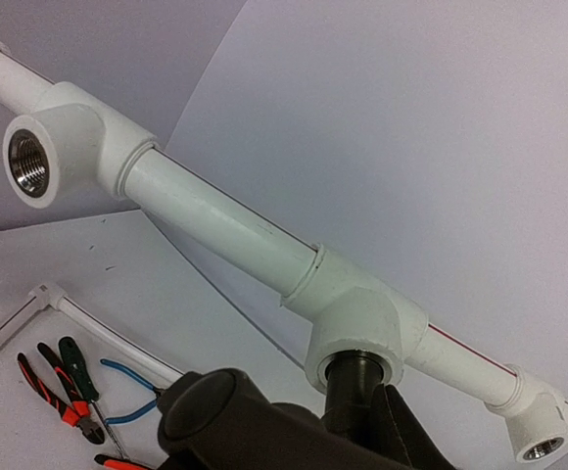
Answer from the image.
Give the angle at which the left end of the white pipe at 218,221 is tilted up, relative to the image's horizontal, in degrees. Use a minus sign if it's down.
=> 33
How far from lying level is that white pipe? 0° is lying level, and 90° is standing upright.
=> 1°
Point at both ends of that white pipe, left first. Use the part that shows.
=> 133,165 and 304,276
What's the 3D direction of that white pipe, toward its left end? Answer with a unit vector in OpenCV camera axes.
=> (-0.84, -0.54, -0.10)
